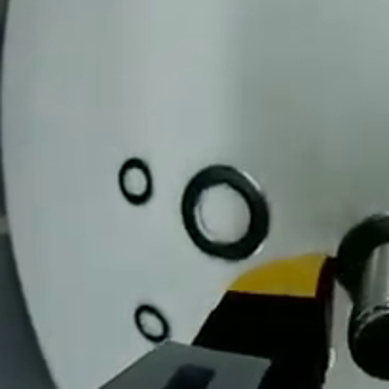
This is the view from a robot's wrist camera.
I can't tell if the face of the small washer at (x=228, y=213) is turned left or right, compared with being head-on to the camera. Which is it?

Left

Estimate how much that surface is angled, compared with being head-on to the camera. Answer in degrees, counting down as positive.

10

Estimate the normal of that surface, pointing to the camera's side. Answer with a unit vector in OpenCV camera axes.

[-0.49, 0.11, -0.87]

